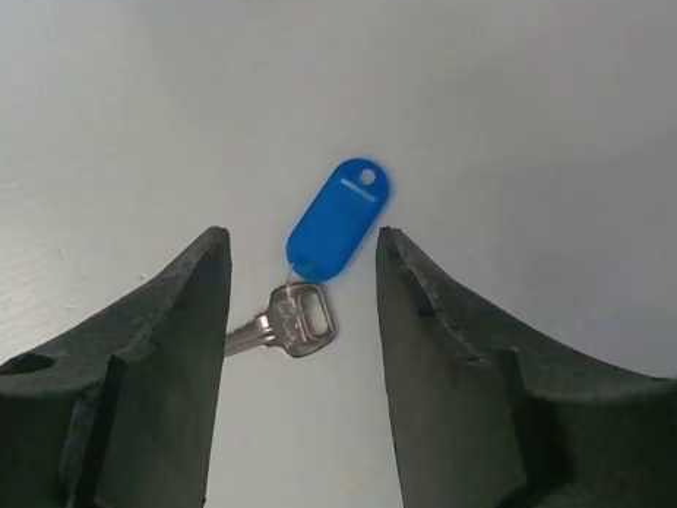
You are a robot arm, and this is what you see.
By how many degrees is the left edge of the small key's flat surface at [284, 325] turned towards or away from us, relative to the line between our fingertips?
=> 4 deg away
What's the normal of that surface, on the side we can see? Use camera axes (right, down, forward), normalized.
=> [-0.01, -0.10, -0.99]
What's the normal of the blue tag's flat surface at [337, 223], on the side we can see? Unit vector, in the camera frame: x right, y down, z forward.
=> [0.03, -0.14, -0.99]
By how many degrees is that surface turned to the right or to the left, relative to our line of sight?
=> 2 deg right
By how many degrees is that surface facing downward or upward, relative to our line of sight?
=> 11 deg up
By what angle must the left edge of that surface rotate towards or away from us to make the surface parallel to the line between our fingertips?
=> turn it 1 deg towards us
